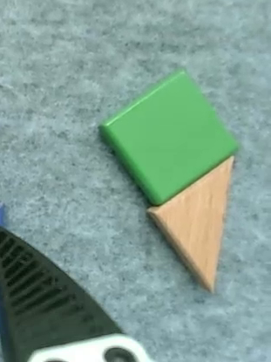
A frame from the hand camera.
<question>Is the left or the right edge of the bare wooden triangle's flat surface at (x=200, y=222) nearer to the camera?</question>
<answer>left</answer>
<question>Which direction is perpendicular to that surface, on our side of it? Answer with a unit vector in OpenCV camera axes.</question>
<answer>[0.35, 0.04, -0.94]</answer>
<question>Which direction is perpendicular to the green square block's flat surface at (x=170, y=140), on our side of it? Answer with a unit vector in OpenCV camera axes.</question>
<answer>[0.34, 0.04, -0.94]</answer>
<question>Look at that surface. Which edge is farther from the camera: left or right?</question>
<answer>right</answer>
